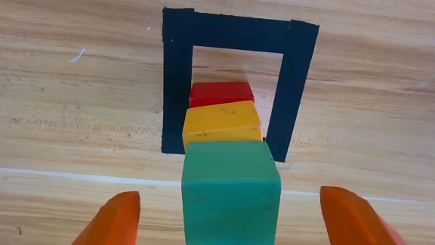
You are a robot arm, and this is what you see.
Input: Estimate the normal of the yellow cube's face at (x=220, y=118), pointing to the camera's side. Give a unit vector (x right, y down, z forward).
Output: [-0.11, -0.89, -0.44]
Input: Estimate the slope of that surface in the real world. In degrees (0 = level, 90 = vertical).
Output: 84°
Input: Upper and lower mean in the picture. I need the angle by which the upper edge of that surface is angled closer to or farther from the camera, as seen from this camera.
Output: 64° farther
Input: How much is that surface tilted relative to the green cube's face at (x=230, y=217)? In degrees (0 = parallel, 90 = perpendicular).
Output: 78°
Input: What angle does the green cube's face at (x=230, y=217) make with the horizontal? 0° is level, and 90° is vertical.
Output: 5°
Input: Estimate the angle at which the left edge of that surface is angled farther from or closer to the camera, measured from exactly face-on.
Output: 3° closer
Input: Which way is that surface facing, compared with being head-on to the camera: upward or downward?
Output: down
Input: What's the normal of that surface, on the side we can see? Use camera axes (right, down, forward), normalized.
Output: [0.01, 0.25, -0.97]
